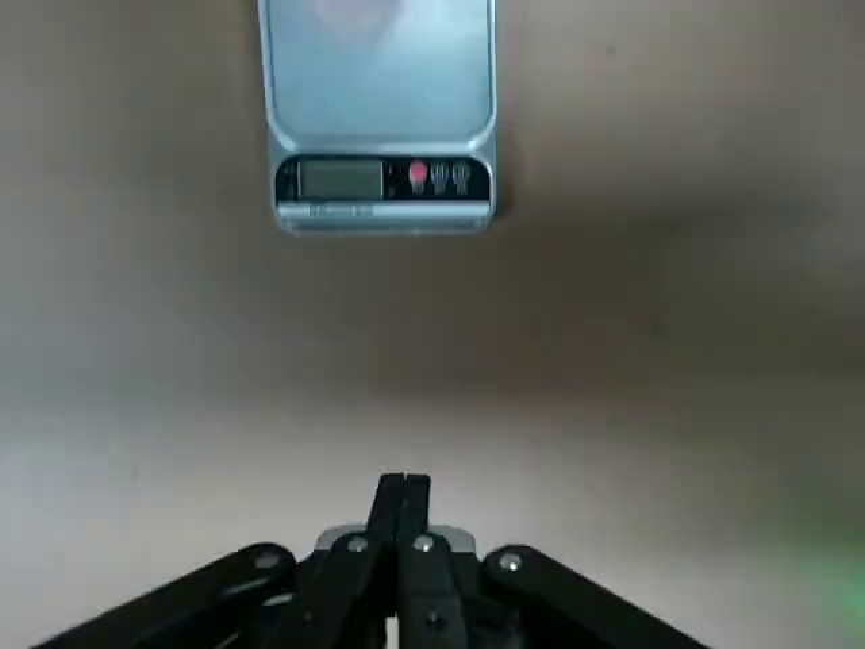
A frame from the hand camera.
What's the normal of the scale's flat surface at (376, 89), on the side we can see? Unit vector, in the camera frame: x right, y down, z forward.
(0.13, 0.12, -0.98)

